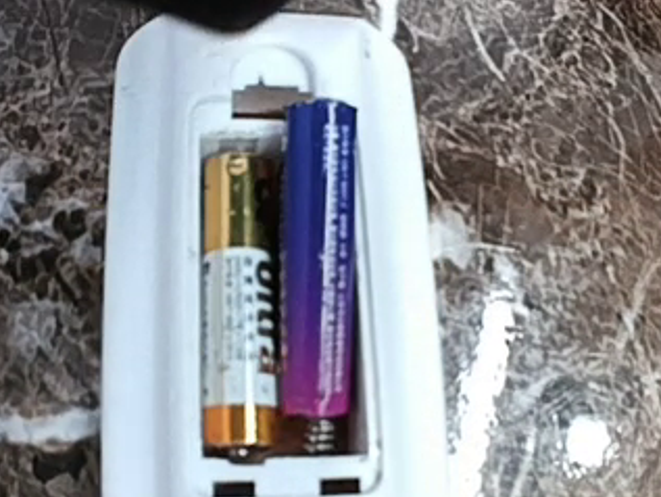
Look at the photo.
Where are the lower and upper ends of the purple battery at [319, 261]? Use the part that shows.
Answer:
[318, 420] and [318, 101]
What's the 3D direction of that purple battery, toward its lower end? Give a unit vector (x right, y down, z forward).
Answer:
x=0.00, y=0.98, z=-0.21
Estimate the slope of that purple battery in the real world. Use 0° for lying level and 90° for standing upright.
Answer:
9°
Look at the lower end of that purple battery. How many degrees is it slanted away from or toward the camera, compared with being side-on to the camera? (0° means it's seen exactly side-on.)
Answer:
12° toward the camera
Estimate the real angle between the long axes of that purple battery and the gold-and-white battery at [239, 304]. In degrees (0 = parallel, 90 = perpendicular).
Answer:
8°
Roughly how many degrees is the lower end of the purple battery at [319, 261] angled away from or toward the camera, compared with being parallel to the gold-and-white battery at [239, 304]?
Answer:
8° away from the camera
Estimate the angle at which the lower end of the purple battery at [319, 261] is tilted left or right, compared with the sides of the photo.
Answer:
0°
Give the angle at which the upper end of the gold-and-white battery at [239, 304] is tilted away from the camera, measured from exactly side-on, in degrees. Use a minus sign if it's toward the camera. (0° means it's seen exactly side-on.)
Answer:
16
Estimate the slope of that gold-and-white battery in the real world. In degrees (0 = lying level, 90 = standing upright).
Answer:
1°
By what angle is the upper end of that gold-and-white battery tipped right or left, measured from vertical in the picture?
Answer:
1° left
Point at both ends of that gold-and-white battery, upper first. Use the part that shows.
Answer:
[236, 153] and [243, 456]
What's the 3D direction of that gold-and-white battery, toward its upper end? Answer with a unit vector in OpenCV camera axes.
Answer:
x=-0.06, y=-0.94, z=0.34
